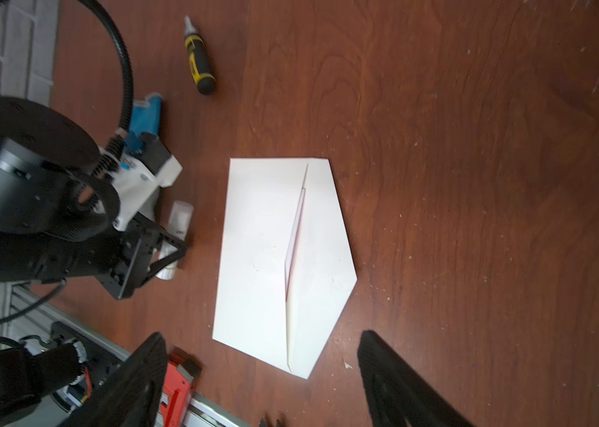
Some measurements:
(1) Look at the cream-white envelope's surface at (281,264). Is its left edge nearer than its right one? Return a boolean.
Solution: false
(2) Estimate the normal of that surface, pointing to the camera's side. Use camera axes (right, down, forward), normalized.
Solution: x=-0.31, y=-0.03, z=-0.95
